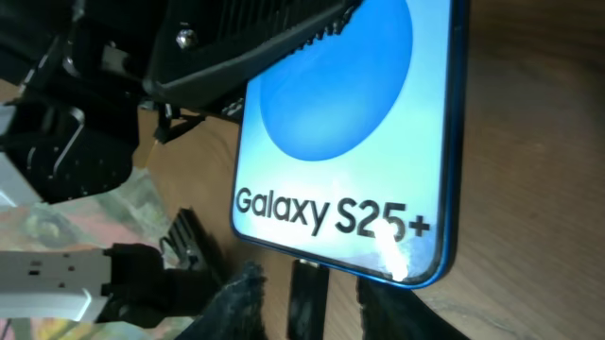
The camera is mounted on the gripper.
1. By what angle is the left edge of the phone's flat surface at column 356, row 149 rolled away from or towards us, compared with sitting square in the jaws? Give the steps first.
Normal (right, down, forward): (-0.65, -0.11, -0.75)
Line between the fingertips: (1.00, 0.01, 0.00)
Result: away from us by 41 degrees
